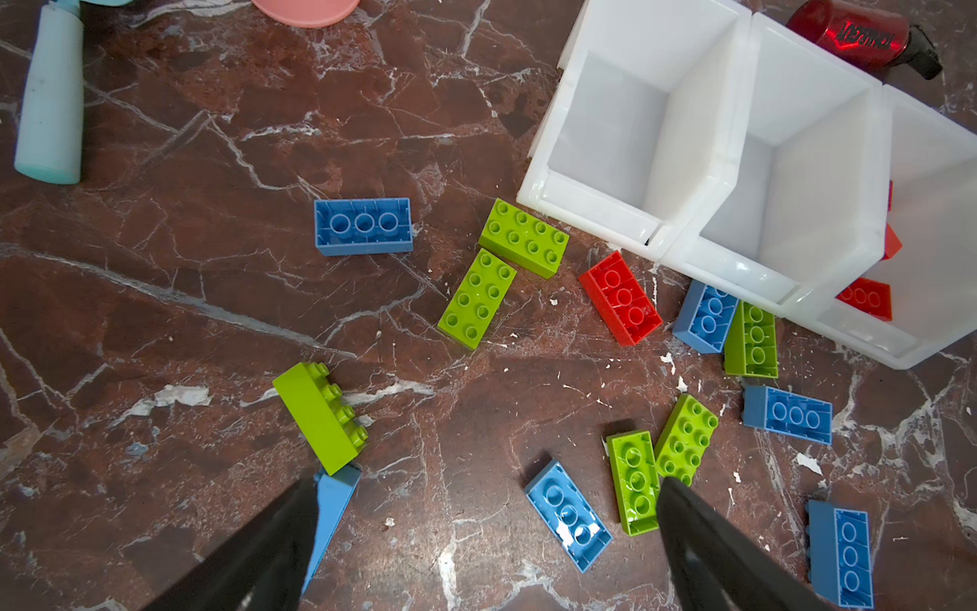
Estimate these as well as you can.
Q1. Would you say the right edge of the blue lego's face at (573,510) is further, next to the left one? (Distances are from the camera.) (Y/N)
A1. Y

